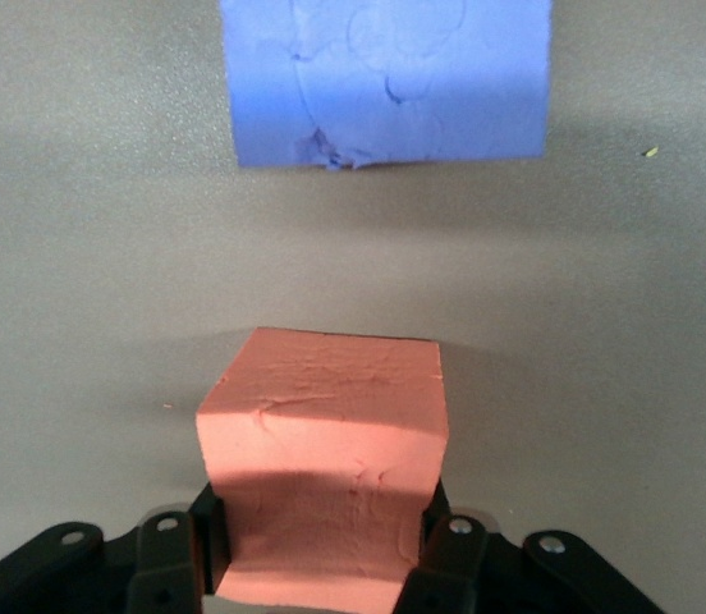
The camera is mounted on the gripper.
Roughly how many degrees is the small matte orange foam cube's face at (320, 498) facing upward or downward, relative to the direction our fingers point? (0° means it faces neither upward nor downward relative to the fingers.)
Down by 16°.
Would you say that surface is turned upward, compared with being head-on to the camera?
No.
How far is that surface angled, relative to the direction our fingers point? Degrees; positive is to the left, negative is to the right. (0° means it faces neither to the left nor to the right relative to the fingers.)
3
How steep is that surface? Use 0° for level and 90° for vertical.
2°.
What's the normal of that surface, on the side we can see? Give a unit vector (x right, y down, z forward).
[-0.05, 0.34, -0.94]
